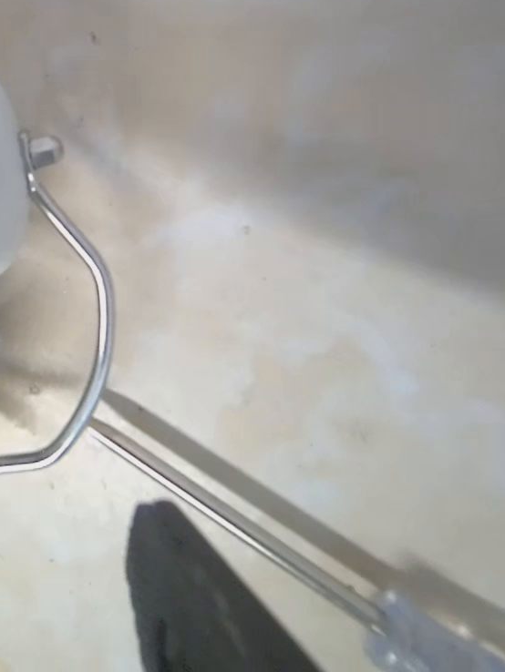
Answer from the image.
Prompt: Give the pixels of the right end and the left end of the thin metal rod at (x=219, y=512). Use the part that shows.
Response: (x=386, y=625) and (x=88, y=424)

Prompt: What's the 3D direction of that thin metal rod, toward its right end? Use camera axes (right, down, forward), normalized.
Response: [0.87, 0.46, 0.17]

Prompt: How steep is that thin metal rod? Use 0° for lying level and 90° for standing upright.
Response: 1 degree

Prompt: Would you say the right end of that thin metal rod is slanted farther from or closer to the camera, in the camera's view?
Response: farther

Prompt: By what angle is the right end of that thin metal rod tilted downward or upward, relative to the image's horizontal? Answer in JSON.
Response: {"direction": "down", "degrees": 34}

